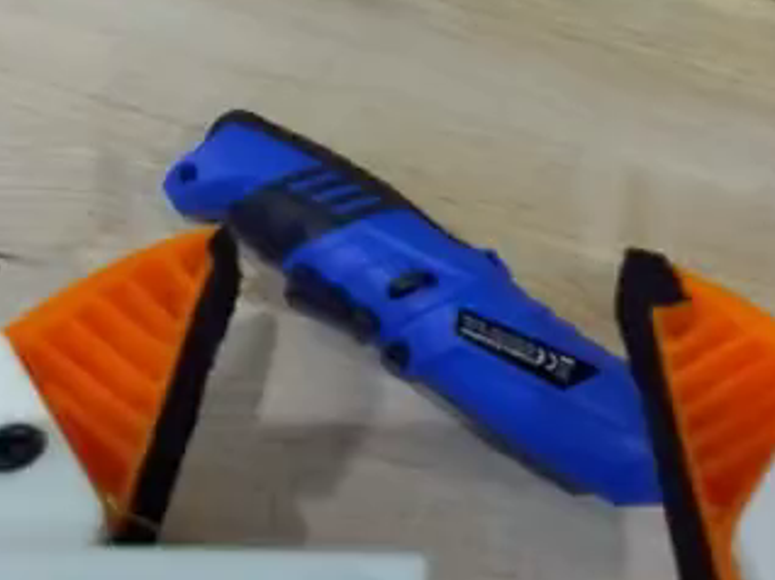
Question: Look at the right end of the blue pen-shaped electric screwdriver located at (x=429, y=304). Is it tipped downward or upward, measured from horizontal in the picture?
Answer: Down

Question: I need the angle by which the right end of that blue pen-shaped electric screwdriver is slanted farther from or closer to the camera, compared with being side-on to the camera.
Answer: Closer by 10°

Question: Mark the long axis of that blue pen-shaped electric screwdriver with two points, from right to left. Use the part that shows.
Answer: (x=665, y=489) and (x=204, y=128)

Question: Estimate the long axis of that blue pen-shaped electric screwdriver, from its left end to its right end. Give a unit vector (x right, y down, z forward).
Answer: x=0.77, y=0.61, z=-0.20

